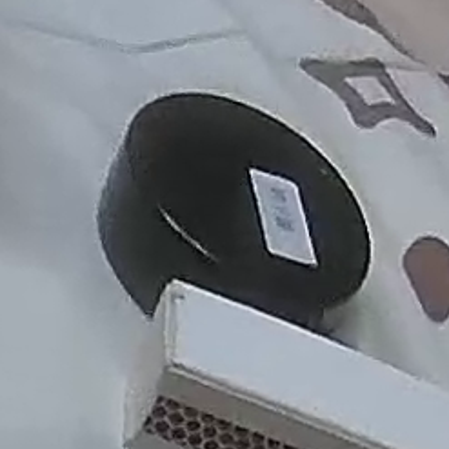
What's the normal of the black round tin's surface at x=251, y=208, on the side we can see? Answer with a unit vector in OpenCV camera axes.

[0.40, -0.68, -0.61]

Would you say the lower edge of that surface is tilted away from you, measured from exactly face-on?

no

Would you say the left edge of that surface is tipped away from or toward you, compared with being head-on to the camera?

toward me

